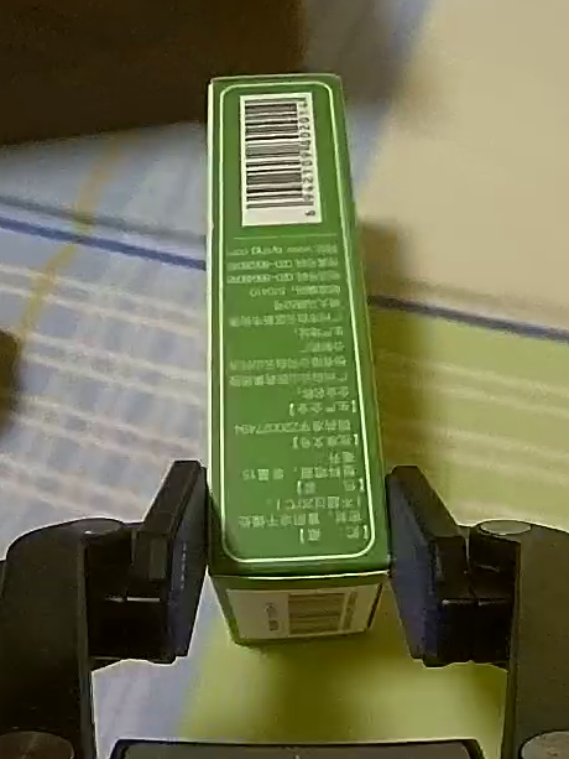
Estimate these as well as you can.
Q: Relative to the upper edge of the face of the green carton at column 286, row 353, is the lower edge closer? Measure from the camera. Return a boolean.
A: True
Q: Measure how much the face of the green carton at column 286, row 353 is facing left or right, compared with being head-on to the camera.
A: 3° left.
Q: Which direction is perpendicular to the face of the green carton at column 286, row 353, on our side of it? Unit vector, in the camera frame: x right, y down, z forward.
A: [-0.05, -0.46, -0.89]
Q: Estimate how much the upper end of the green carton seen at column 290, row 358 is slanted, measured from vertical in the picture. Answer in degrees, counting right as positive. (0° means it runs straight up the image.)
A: -3
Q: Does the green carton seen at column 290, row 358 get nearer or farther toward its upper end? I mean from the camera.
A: Farther.
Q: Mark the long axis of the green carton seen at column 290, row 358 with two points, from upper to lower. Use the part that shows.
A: column 275, row 74 and column 305, row 642
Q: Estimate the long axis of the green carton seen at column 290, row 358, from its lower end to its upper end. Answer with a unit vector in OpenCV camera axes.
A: [-0.04, -0.89, 0.46]
